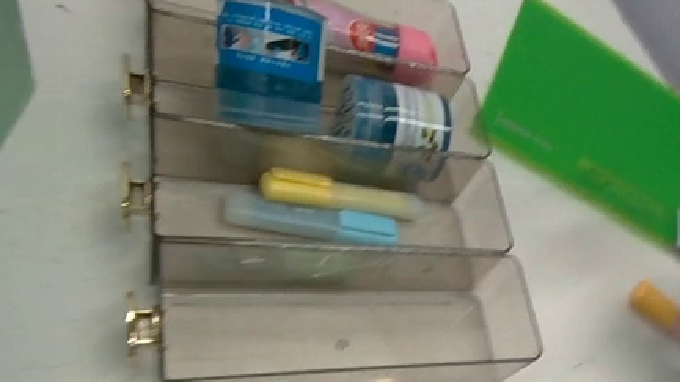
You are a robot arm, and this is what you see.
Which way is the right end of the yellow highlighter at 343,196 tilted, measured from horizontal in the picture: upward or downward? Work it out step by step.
Ends: right 423,209; left 259,182
Result: down
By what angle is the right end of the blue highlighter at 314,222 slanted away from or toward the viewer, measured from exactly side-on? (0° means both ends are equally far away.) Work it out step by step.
Ends: right 398,235; left 223,208
Axis, left to right (right, down, forward): [0.98, 0.15, 0.09]
Result: 3 degrees away
